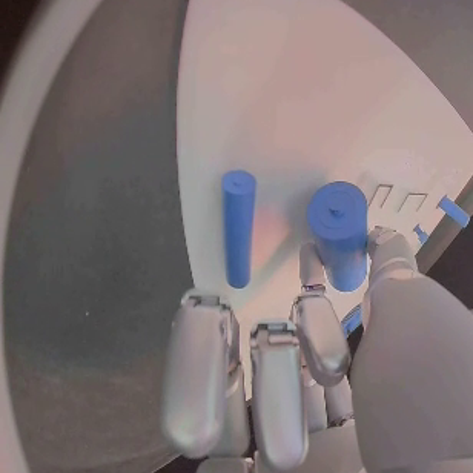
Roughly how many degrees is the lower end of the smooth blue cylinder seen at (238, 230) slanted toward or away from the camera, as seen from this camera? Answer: away by 42 degrees
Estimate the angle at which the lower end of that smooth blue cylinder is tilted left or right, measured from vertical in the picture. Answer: left by 1 degree
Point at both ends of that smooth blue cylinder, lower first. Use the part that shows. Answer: (239, 288) and (240, 171)
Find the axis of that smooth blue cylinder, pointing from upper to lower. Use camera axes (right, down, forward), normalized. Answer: [0.01, 0.75, 0.66]
